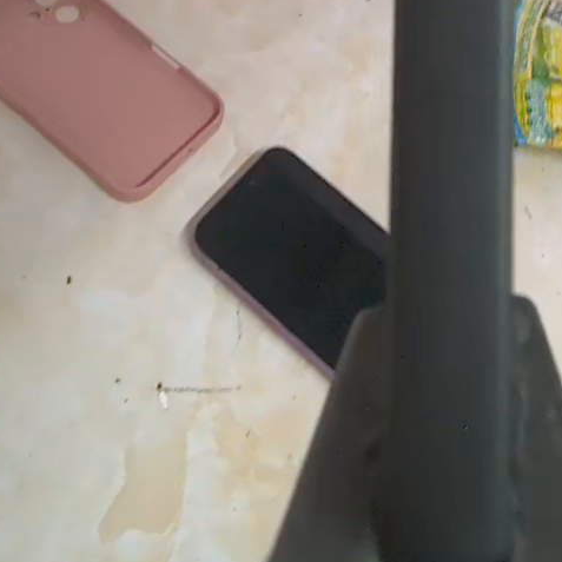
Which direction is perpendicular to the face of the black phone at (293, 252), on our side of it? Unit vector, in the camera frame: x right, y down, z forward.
[0.14, -0.41, -0.90]

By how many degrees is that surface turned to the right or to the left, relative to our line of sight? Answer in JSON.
{"direction": "right", "degrees": 10}

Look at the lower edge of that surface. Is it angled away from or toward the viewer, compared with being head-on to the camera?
toward

